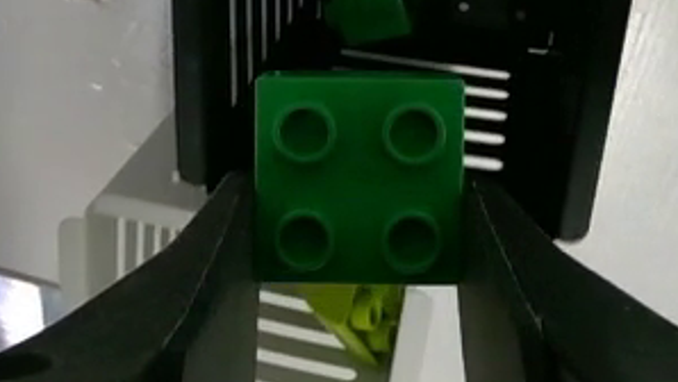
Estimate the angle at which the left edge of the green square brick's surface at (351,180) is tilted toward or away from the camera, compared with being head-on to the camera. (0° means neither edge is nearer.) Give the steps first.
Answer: Normal (right, down, forward): [-0.09, 0.16, -0.98]
Result: away by 5 deg
